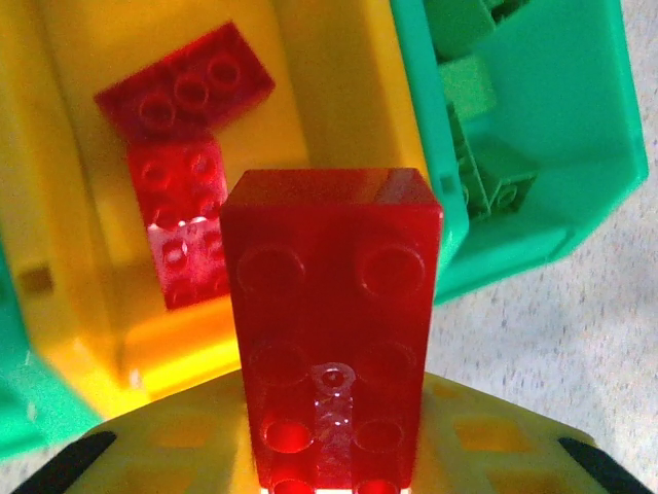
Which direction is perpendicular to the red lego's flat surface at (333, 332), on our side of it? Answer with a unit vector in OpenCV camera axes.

[0.01, 0.39, -0.92]

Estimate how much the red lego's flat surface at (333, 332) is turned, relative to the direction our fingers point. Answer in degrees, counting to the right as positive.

2

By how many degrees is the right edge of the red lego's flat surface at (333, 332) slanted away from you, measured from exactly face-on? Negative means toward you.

1

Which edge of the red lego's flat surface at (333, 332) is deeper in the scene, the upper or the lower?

The lower edge

